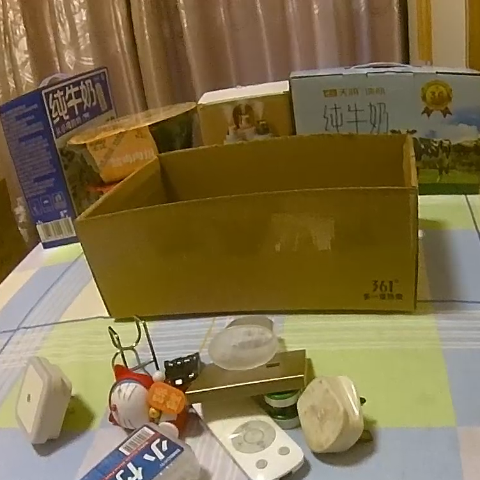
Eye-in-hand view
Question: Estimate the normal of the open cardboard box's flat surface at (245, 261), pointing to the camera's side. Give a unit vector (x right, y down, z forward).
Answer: (-0.25, 0.46, -0.85)

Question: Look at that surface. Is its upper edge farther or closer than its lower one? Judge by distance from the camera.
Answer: Closer.

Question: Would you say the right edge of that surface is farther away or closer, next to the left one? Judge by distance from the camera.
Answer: Closer.

